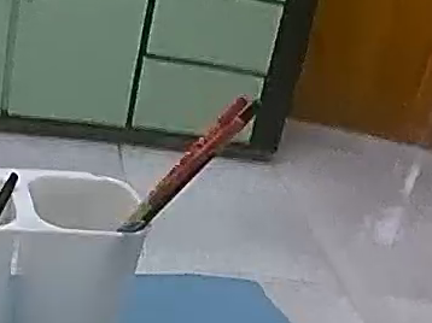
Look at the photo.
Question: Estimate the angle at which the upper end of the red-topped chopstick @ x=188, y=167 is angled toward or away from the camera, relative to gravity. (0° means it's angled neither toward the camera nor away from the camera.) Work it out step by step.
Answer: Ends: upper x=252, y=101; lower x=124, y=233
Axis, lower to upper (right, down, forward): x=0.67, y=-0.69, z=-0.27
Up: x=0.23, y=-0.90, z=-0.37
Result: 2° away

